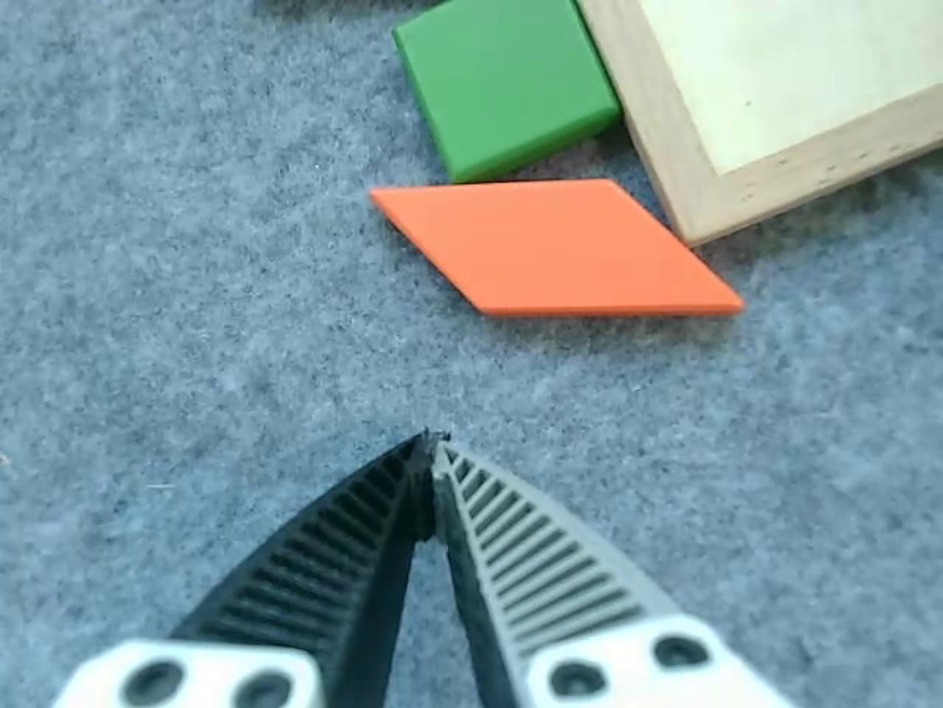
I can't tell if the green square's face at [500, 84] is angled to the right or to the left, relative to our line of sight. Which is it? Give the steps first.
Normal (right, down, forward): x=-0.23, y=-0.01, z=-0.97
Result: Left.
